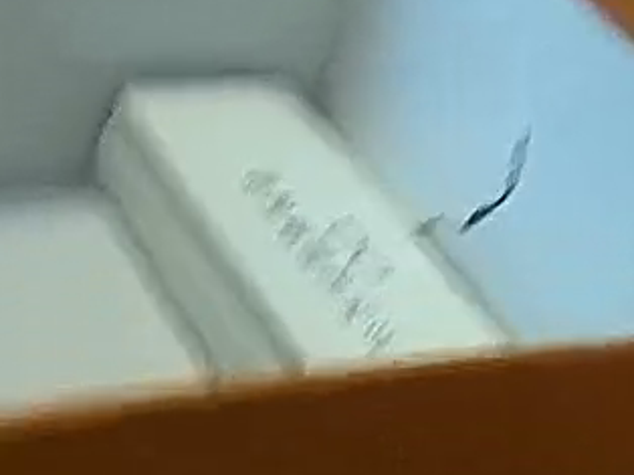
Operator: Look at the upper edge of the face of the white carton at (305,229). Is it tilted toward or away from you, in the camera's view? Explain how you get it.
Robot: Normal (right, down, forward): (0.23, -0.81, -0.53)
Result: away
